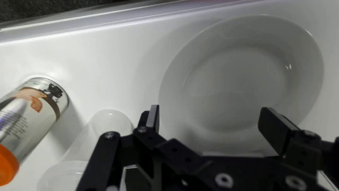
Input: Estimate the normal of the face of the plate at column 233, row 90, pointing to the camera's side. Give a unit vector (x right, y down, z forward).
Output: x=-0.01, y=0.51, z=-0.86
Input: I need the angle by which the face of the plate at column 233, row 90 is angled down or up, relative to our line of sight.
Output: down by 30°
